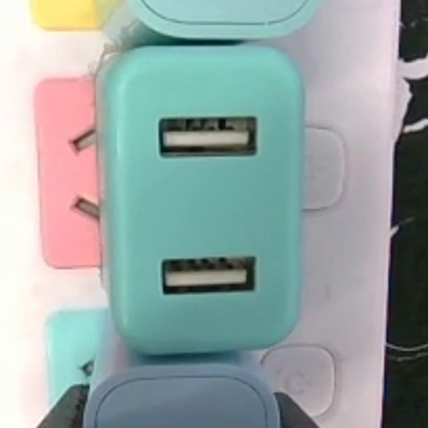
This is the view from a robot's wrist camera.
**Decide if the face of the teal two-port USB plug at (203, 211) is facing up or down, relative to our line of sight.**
Down.

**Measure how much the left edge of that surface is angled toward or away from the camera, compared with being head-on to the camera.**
7 degrees toward.

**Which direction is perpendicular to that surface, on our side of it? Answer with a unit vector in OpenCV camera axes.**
(0.13, 0.16, -0.98)

